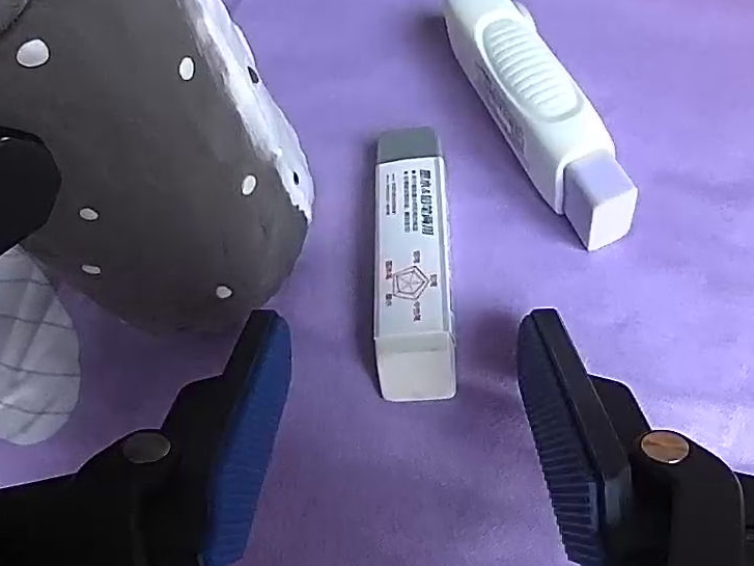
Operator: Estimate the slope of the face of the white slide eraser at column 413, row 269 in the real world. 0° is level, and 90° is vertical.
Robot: 3 degrees.
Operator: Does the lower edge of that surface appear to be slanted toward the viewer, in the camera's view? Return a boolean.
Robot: True
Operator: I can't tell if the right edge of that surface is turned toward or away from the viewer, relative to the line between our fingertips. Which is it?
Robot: Toward.
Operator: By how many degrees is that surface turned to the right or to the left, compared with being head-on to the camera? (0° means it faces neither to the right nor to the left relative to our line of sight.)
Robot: 16 degrees left.
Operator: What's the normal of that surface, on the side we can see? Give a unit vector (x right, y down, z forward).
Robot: x=-0.29, y=-0.44, z=-0.85
